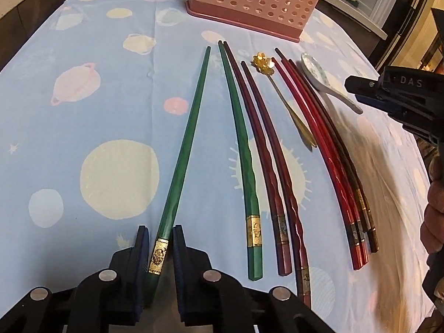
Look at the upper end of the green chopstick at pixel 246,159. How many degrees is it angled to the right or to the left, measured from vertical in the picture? left by 8 degrees
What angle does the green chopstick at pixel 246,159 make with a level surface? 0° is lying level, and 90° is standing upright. 0 degrees
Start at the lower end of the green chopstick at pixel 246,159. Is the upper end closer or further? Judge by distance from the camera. further
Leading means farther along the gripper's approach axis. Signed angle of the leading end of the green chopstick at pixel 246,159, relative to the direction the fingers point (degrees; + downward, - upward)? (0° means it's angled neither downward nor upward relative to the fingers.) -48
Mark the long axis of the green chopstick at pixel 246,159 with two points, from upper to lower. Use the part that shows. 219,41 and 255,280
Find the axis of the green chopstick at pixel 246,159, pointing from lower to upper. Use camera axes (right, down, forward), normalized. x=-0.08, y=-0.88, z=0.47
